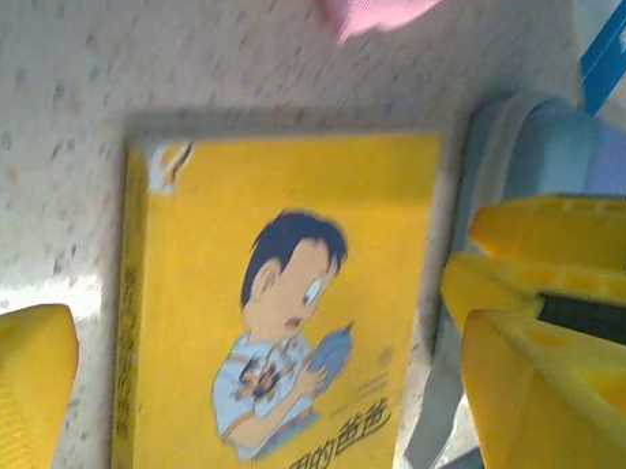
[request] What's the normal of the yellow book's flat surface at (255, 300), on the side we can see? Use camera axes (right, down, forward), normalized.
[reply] x=0.68, y=0.34, z=-0.65
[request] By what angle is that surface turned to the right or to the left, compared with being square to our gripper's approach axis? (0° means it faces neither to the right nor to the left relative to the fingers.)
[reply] 39° right
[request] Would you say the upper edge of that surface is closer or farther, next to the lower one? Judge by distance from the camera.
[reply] Closer
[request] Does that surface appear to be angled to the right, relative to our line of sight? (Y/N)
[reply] Y
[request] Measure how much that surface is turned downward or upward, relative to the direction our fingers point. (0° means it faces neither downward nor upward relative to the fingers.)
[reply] 11° up
